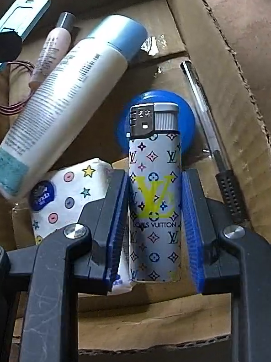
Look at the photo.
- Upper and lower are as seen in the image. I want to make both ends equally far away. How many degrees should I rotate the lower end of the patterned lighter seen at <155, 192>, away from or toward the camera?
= Turn it away from the camera by 4°
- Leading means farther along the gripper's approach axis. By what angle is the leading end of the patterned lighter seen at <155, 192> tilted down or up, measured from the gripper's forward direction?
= Up by 54°
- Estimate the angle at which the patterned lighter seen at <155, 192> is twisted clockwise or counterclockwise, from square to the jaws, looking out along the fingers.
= 0°
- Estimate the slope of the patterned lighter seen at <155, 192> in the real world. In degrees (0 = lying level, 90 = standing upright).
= 3°
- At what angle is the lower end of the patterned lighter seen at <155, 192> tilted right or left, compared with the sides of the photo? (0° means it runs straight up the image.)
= 0°
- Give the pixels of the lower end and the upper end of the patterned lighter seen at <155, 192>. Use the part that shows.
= <155, 281> and <155, 102>
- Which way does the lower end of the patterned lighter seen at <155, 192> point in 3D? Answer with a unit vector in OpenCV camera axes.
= (-0.01, 0.99, -0.11)
